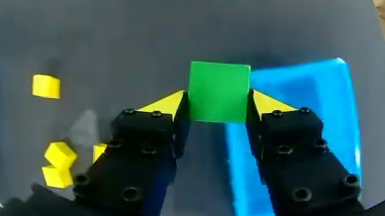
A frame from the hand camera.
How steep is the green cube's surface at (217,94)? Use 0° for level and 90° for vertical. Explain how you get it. Normal (right, down, forward): (-0.11, 0.20, -0.97)
Up: (0.01, -0.04, -1.00)
Result: 16 deg.
